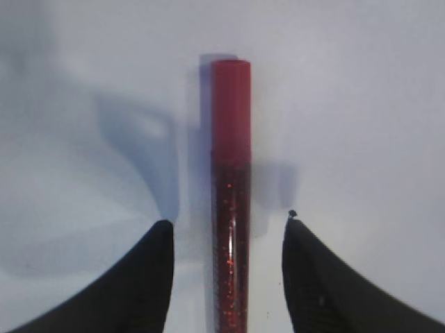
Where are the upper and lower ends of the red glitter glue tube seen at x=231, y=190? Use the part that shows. x=232, y=59 and x=230, y=332
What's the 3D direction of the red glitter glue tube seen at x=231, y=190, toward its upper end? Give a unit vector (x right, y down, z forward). (0.00, -0.93, -0.37)
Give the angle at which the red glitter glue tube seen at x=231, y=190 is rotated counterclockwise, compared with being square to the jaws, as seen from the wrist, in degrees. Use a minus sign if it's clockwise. 0
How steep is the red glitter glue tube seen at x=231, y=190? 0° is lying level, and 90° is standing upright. 3°.
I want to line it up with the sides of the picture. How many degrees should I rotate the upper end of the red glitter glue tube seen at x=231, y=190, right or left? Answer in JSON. {"turn": "left", "degrees": 1}
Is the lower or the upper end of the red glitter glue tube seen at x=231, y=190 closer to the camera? The upper end.
